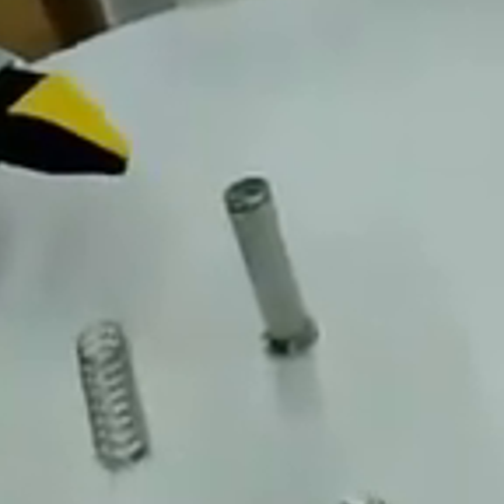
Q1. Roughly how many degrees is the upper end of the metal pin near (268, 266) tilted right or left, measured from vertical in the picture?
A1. 17 degrees left

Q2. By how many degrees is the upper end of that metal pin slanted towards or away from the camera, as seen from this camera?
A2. 40 degrees towards

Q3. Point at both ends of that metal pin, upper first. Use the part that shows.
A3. (242, 179) and (296, 353)

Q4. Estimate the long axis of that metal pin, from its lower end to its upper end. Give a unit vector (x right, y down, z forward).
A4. x=-0.26, y=-0.75, z=-0.61

